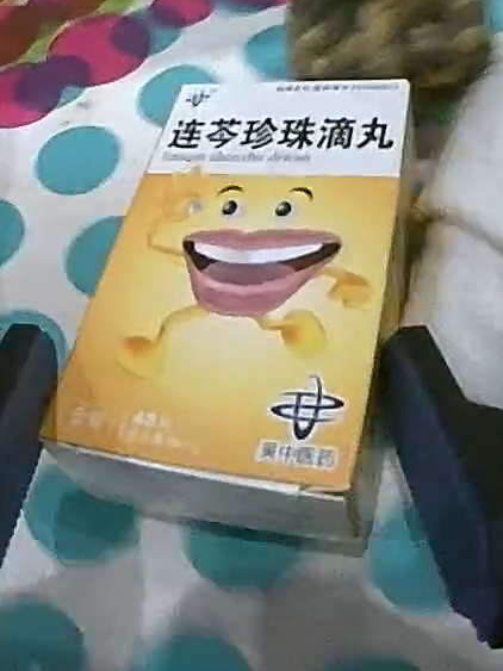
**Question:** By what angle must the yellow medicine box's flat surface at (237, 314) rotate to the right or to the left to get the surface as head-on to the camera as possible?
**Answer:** turn it right by 9°

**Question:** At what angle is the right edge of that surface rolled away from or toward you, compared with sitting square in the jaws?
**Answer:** toward by 11°

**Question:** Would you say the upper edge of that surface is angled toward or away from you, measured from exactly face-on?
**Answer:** away

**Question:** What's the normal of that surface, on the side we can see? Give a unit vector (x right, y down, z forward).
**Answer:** (-0.13, -0.43, -0.89)

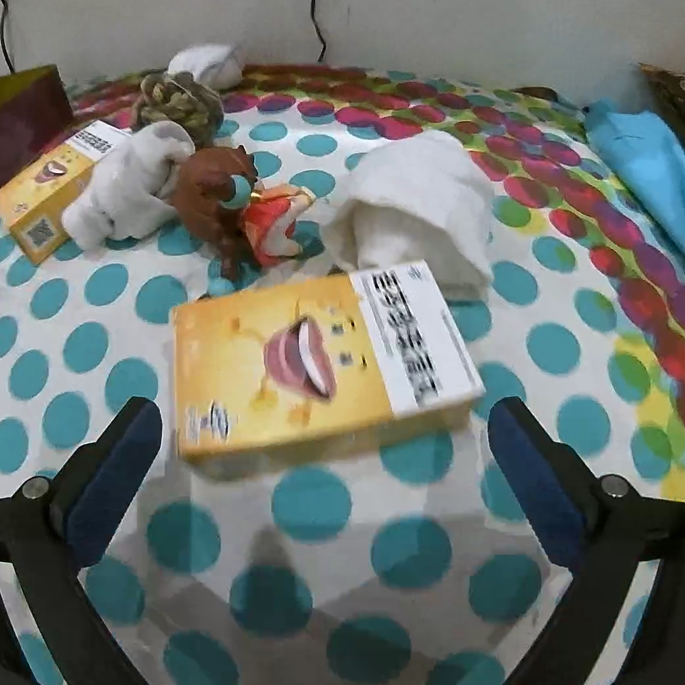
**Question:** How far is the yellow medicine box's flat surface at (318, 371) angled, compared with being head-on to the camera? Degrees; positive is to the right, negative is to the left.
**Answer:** -3

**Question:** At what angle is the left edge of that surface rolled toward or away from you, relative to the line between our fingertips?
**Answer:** away by 2°

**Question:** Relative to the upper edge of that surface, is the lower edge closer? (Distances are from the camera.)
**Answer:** yes

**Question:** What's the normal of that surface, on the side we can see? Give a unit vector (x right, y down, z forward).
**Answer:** (0.01, -0.50, -0.87)

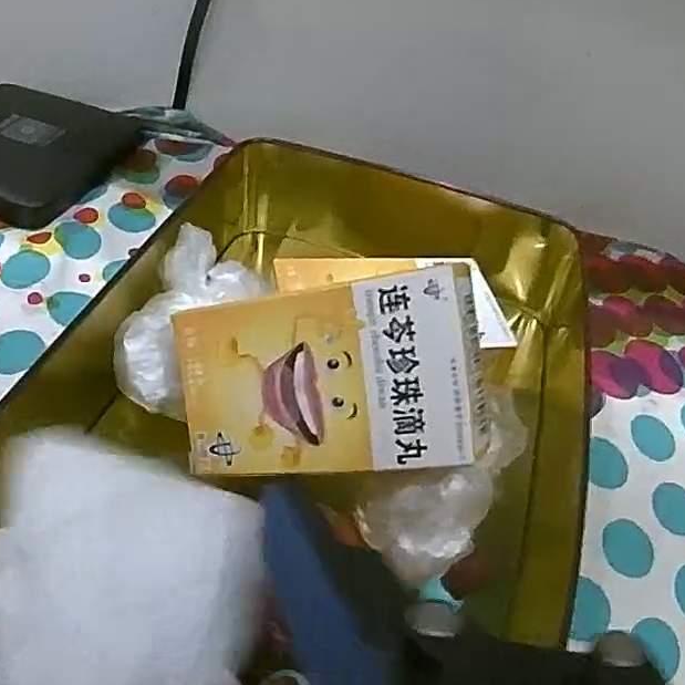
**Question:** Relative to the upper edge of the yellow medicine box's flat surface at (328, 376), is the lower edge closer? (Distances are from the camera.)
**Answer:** no

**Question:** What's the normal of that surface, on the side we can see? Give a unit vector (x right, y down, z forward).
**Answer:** (-0.32, 0.09, -0.94)

